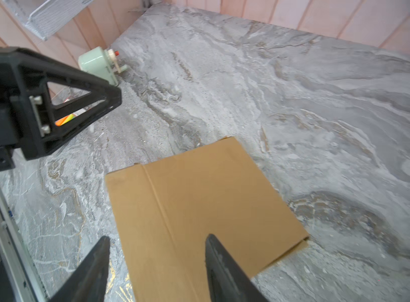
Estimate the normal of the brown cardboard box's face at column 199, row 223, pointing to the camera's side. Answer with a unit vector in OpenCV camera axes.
x=0.35, y=-0.57, z=-0.75
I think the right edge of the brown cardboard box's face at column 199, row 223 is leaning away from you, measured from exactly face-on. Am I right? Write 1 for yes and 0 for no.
1
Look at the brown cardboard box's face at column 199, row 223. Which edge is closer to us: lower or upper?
lower
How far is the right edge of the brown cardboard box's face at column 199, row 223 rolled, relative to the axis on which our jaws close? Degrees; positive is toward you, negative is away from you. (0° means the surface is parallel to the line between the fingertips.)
-7
